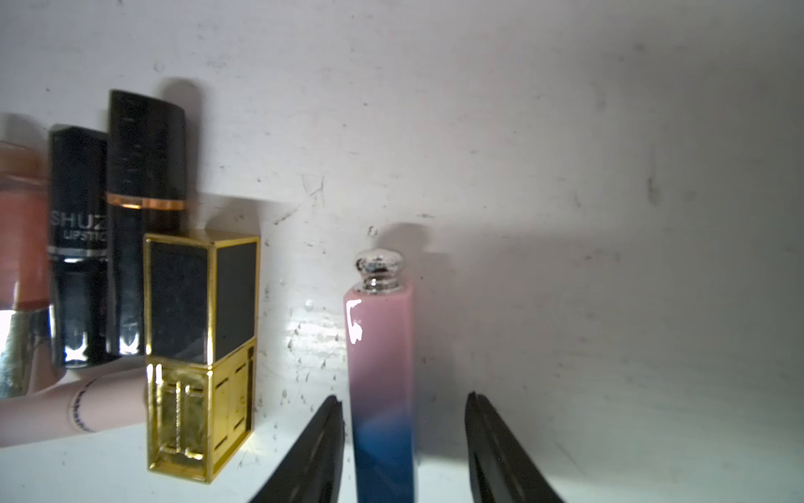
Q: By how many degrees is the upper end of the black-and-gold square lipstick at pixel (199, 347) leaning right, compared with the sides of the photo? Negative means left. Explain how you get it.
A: Ends: upper (202, 230); lower (195, 487)
Result: 2
